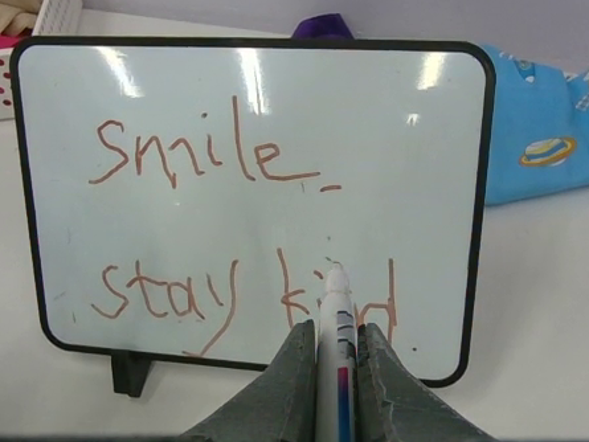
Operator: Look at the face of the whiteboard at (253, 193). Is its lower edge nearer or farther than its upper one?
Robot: Farther
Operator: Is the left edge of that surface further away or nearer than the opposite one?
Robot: Further away
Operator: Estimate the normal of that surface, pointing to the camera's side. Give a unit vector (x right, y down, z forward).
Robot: (-0.23, 0.19, -0.95)
